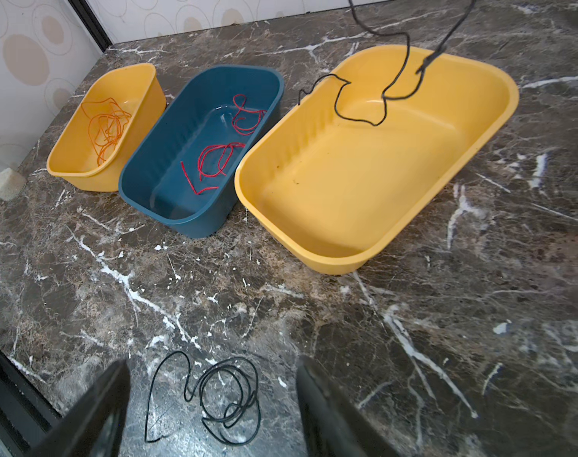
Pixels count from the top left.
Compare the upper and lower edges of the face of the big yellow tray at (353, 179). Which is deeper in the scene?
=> upper
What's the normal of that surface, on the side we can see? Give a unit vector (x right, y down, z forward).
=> x=-0.13, y=-0.45, z=-0.88
